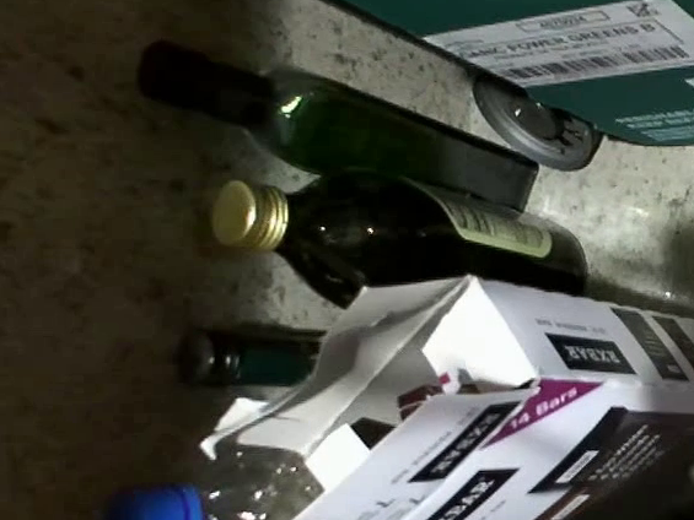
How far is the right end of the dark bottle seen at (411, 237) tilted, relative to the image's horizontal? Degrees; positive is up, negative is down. -5
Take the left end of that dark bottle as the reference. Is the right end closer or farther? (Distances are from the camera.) Farther.
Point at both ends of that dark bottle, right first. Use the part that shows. (588, 252) and (211, 221)
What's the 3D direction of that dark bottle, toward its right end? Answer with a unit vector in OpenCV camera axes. x=0.87, y=0.05, z=0.49
